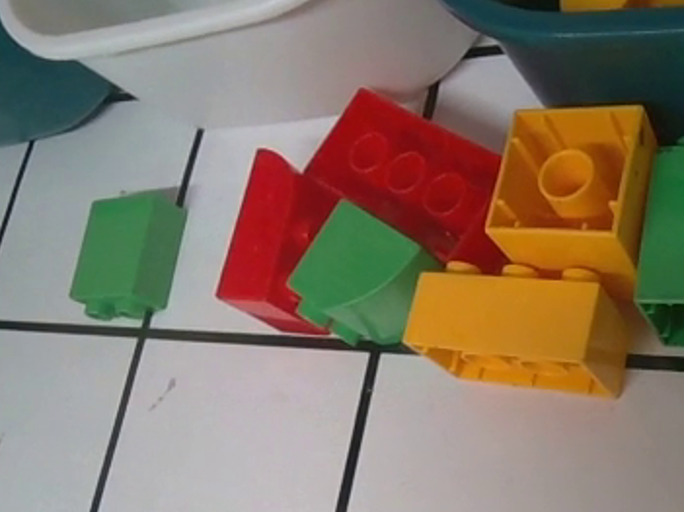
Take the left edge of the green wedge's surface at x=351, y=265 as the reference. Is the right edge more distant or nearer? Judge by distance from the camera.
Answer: Nearer.
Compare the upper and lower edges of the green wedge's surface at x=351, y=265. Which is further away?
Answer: Upper.
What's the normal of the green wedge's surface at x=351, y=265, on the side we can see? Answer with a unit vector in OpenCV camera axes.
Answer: x=-0.56, y=-0.36, z=-0.75
